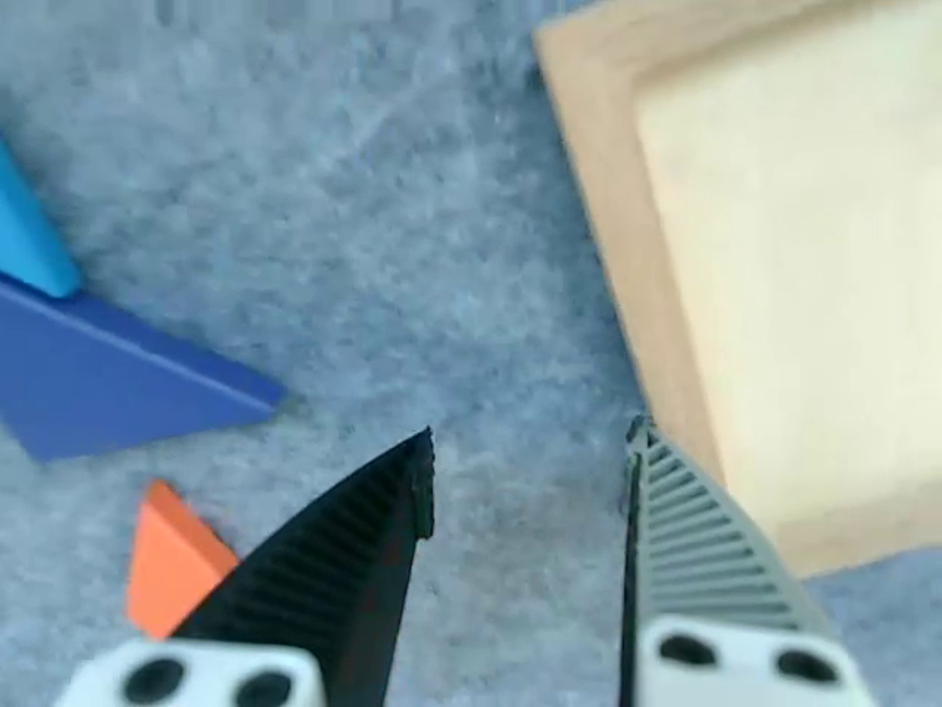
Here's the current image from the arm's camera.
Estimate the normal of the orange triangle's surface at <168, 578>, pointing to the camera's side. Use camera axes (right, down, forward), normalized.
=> (0.06, 0.52, -0.86)
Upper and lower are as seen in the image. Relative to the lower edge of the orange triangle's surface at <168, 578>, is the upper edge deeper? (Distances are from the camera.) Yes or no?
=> No
